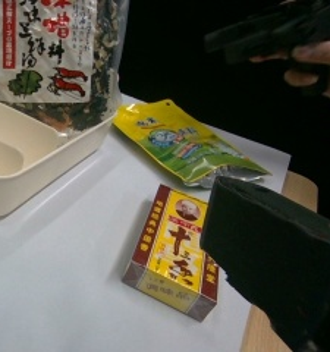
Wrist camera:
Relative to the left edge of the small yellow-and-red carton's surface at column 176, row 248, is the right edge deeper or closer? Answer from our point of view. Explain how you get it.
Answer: Normal (right, down, forward): (0.36, -0.81, -0.47)
Result: deeper
